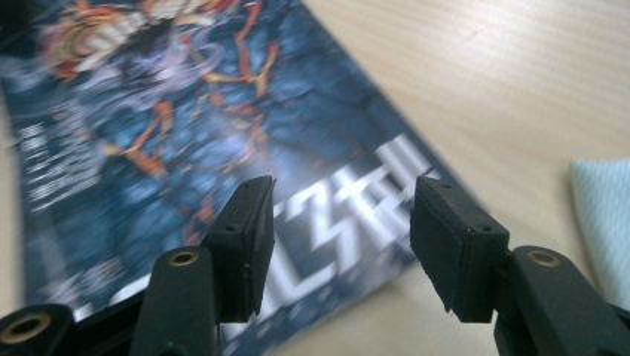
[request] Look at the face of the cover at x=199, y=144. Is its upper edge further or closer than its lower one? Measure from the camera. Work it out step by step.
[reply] Normal (right, down, forward): [-0.06, -0.42, -0.91]
Result: Further.
